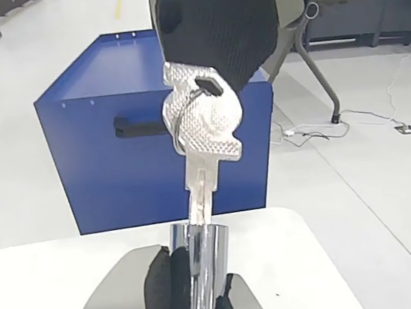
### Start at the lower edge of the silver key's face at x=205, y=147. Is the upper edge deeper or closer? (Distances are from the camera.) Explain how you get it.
Normal (right, down, forward): (0.10, -0.21, -0.97)
Result: Deeper

